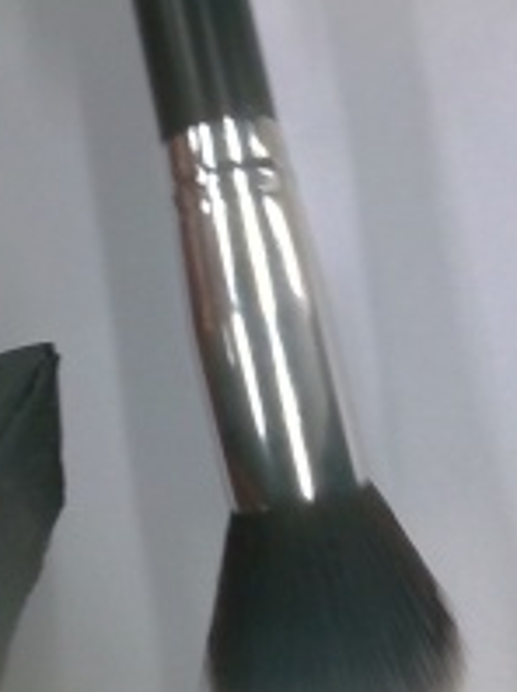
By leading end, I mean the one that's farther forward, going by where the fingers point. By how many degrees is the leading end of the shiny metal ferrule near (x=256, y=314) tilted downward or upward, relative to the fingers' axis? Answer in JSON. {"direction": "up", "degrees": 66}
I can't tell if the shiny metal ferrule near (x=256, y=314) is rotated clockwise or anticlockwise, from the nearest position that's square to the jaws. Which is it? Anticlockwise.
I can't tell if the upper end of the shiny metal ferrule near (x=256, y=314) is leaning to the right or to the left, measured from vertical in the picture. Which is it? Left.
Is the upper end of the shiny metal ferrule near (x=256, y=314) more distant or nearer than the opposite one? More distant.
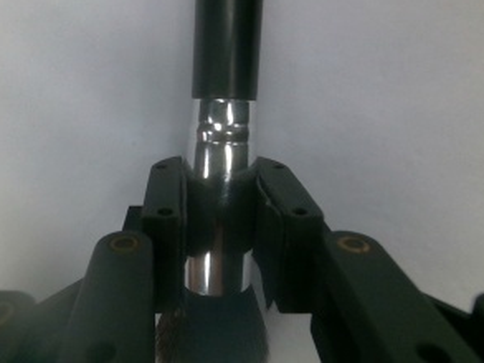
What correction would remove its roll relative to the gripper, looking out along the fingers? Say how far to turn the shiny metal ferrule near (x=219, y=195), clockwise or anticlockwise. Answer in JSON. {"turn": "clockwise", "degrees": 2}
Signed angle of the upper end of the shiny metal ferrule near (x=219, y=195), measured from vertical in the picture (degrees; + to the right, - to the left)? 0
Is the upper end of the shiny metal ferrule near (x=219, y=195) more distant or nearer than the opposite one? Nearer.
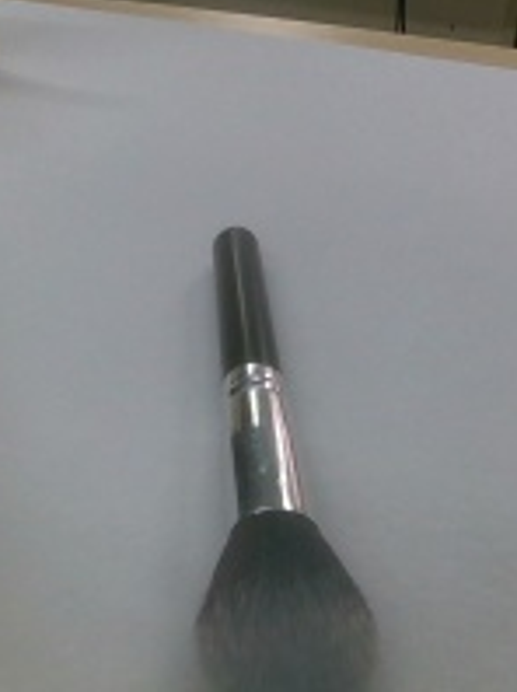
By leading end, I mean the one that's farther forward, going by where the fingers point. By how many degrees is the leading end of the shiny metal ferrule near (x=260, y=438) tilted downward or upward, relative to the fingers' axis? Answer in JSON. {"direction": "up", "degrees": 17}
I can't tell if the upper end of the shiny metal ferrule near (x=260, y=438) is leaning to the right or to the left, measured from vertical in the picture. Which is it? Left.
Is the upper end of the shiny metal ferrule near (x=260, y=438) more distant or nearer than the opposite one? More distant.
